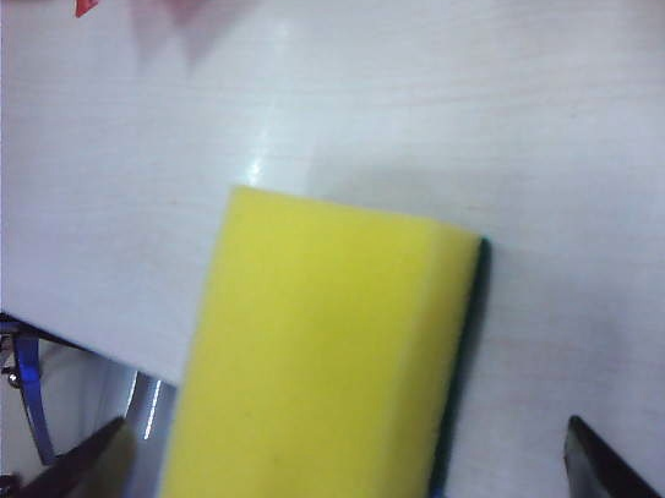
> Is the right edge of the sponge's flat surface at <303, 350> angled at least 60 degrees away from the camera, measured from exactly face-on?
No.
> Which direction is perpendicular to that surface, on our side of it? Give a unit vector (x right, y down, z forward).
[-0.62, -0.10, -0.78]
